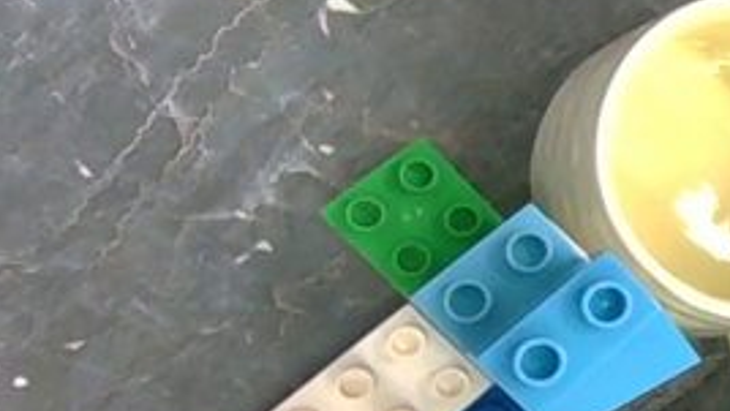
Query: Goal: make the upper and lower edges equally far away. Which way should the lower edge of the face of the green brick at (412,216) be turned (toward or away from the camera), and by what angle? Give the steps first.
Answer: Normal (right, down, forward): x=-0.06, y=-0.08, z=-0.99
Result: turn it away from the camera by 4°
